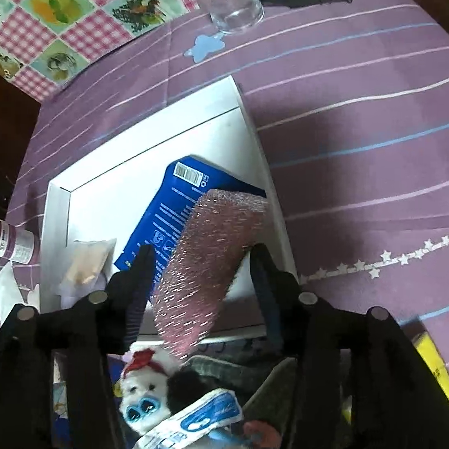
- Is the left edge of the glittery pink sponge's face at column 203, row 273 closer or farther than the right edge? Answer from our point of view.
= Farther
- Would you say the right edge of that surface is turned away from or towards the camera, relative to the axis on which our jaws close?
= Towards the camera
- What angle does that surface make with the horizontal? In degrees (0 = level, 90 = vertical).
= 7 degrees
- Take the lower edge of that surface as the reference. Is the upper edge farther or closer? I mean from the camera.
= Farther
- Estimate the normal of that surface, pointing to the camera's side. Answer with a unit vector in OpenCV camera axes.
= x=-0.34, y=-0.35, z=-0.87
